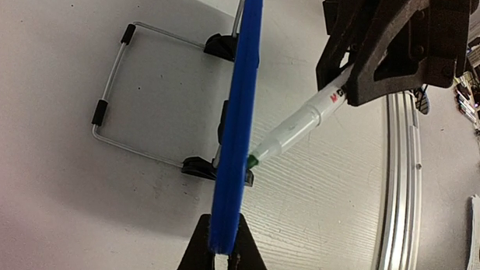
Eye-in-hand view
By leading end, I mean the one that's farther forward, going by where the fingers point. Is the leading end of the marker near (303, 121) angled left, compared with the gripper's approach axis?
nope
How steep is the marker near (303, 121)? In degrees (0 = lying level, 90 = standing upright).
6 deg
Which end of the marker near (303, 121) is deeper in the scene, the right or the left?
the right end
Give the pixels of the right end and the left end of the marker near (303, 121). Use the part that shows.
(357, 73) and (247, 166)
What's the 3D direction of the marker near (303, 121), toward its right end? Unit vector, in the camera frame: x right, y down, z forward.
[0.75, -0.52, 0.41]
